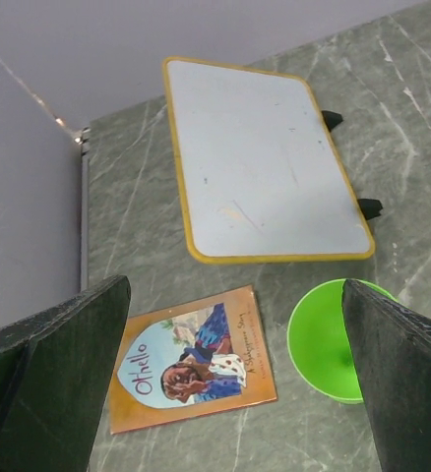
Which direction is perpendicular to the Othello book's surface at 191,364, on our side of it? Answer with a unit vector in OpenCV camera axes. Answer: x=-0.30, y=-0.38, z=-0.87
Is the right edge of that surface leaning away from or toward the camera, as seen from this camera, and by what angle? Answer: Toward the camera by 21 degrees.
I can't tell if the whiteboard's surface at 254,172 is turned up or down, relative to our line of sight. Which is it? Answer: Up.
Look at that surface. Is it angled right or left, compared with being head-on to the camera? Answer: Right.
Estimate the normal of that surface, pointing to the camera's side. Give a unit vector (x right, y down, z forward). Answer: x=0.26, y=-0.52, z=-0.81
